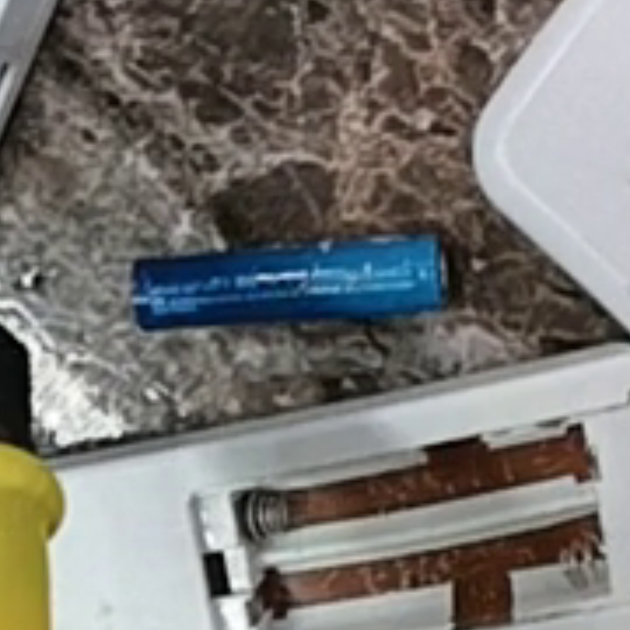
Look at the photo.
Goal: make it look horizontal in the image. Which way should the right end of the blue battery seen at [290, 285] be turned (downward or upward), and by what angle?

Turn it 4 deg down

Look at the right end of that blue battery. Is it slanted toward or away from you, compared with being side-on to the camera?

Toward

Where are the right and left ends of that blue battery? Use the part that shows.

[447, 274] and [133, 297]

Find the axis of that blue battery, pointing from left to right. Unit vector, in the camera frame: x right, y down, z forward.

(0.98, -0.07, -0.18)

